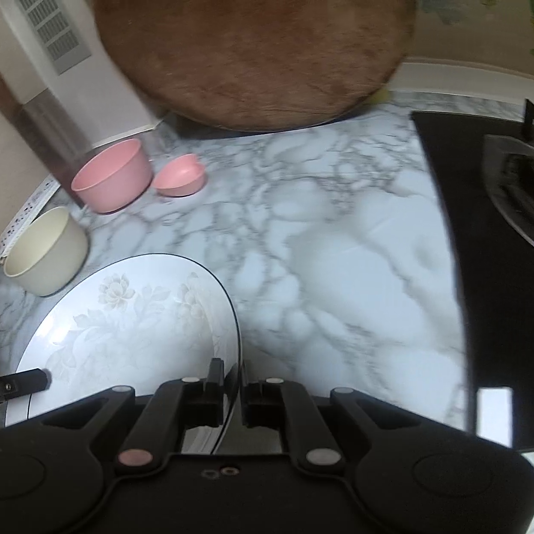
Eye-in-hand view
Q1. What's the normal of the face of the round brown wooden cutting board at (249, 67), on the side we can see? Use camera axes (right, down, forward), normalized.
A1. (-0.08, 0.81, -0.58)

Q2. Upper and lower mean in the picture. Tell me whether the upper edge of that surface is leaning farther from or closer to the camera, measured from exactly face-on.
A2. closer

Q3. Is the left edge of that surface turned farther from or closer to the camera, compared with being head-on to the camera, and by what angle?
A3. farther by 6°

